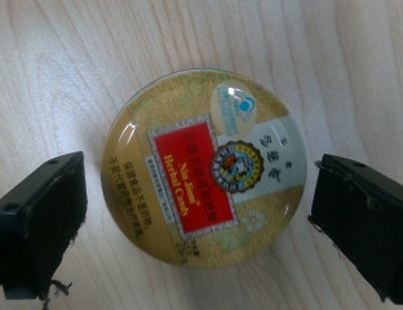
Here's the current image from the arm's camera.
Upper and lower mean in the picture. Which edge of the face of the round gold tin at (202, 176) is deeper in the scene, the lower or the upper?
lower
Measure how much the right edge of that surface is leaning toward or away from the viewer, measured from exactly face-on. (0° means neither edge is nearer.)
away by 7°
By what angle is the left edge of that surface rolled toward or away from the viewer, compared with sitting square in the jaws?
0°
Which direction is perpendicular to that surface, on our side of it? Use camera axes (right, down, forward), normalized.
x=0.12, y=0.23, z=-0.97
